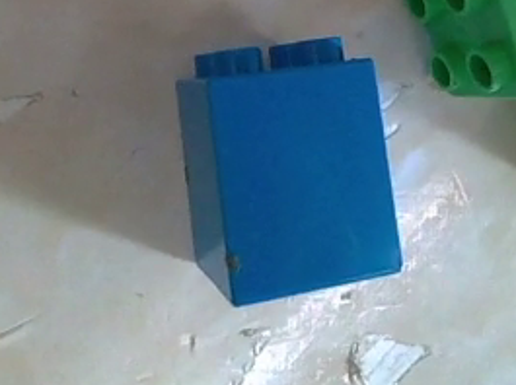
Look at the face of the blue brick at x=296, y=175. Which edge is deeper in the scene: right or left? Right.
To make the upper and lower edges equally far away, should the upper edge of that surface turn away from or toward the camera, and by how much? Turn it away from the camera by 5 deg.
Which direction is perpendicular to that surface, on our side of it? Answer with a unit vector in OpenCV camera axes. x=0.26, y=0.11, z=-0.96
